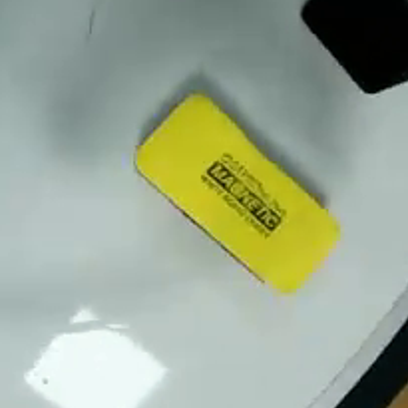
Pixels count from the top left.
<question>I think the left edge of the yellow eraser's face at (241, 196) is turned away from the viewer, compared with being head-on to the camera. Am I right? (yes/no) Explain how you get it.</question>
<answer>Normal (right, down, forward): [0.15, 0.04, -0.99]
Result: no</answer>
